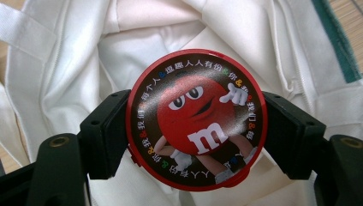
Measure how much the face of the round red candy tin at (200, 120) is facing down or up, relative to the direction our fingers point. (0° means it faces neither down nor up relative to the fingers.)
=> 23 degrees up
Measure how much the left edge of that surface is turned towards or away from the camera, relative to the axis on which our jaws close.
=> 1 degree towards the camera
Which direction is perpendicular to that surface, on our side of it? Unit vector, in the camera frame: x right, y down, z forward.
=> x=0.01, y=-0.10, z=-1.00
